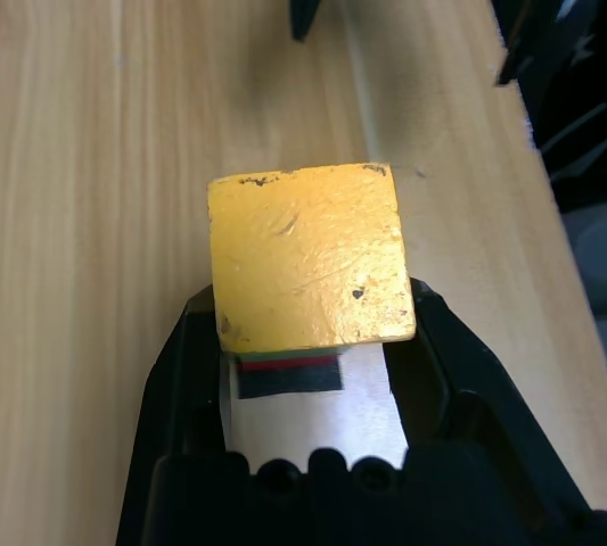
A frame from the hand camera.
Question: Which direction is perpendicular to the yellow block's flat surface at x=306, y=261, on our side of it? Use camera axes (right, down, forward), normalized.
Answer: [0.05, -0.19, -0.98]

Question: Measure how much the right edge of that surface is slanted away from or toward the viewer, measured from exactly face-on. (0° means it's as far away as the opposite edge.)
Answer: away by 3 degrees

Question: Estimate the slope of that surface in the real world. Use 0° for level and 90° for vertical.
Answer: 7 degrees

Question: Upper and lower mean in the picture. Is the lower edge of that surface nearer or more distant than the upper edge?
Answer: nearer

